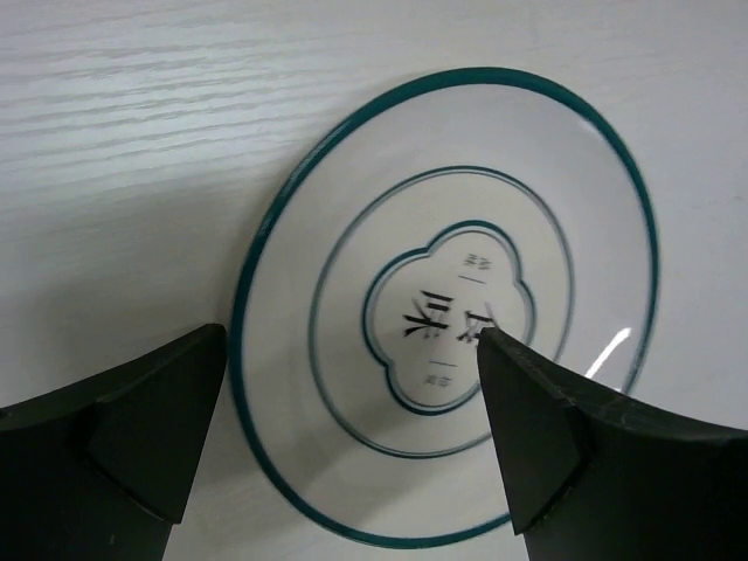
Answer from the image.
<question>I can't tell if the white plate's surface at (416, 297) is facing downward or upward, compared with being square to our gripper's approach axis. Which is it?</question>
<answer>Upward.</answer>
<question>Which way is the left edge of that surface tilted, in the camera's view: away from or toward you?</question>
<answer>Toward me.</answer>
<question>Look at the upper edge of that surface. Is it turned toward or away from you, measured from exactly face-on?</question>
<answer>Toward me.</answer>
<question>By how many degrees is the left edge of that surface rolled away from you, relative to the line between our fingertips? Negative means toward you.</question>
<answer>-21</answer>
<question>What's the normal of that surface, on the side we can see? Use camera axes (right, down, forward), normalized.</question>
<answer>(0.37, 0.21, -0.90)</answer>
